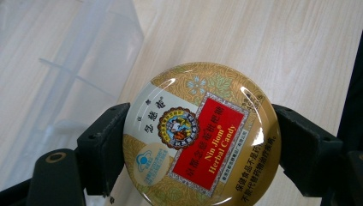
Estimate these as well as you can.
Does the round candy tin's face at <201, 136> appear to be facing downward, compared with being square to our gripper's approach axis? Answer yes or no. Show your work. Normal (right, down, forward): [-0.04, -0.04, -1.00]
Fingers: [0.00, -0.30, 0.95]
Result: No
